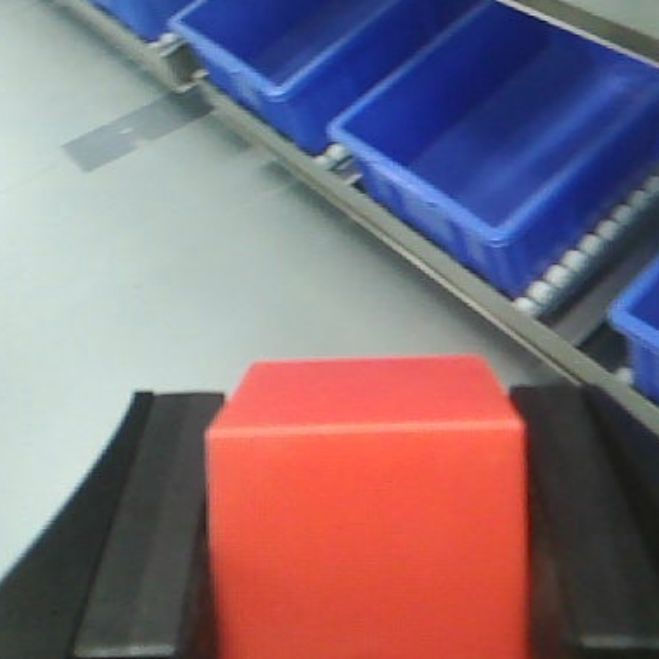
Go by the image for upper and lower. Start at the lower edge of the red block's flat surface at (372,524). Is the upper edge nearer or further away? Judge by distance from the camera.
nearer
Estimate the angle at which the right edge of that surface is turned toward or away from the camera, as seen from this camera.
away from the camera by 6 deg
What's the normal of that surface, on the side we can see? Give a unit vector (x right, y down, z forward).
[0.05, 0.26, -0.96]
